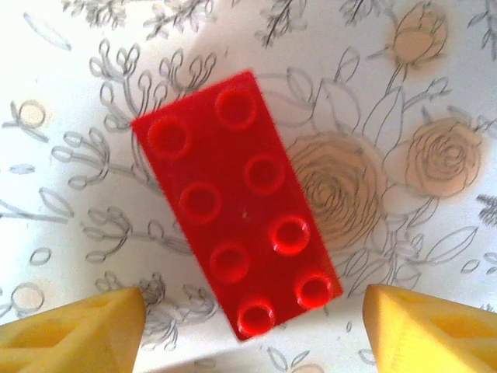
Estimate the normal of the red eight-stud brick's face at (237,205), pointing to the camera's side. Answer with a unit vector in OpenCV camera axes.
[0.07, 0.13, -0.99]
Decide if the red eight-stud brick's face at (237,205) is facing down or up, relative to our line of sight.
down
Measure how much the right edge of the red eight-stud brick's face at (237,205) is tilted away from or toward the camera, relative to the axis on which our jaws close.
4 degrees away
